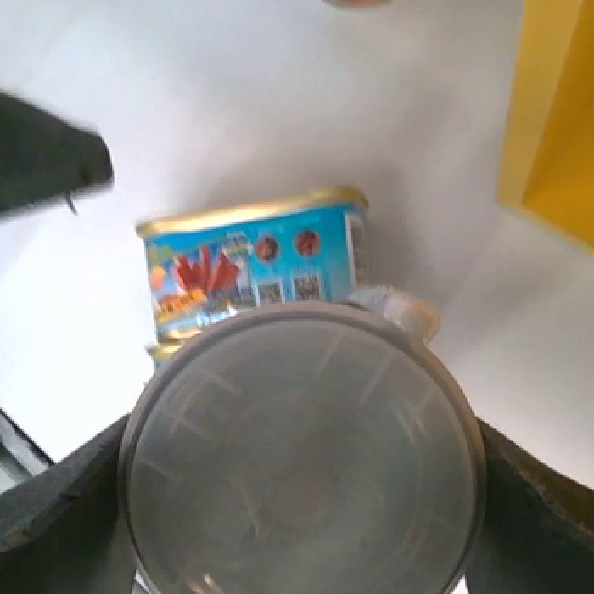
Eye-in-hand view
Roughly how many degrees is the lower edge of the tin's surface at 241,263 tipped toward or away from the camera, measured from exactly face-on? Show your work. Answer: Normal (right, down, forward): x=-0.24, y=-0.09, z=-0.97
Result: 8° toward.
